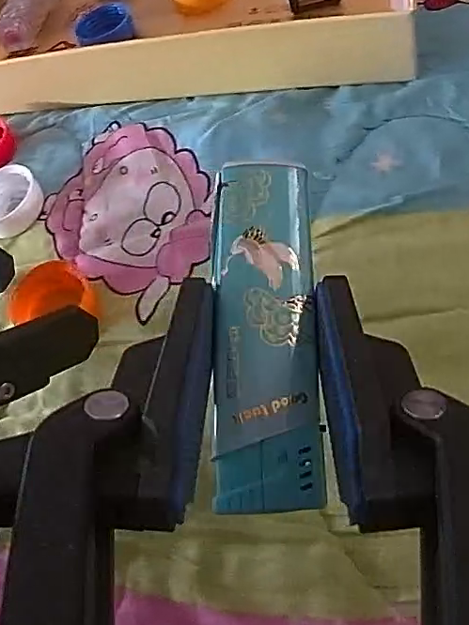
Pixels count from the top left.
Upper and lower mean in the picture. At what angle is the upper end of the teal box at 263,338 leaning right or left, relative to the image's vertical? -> left by 3 degrees
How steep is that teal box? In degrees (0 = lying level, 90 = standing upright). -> 7 degrees
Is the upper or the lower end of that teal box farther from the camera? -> upper
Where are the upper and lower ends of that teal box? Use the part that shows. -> 253,162 and 273,512
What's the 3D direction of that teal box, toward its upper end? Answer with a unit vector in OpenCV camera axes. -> [-0.03, -0.94, 0.34]
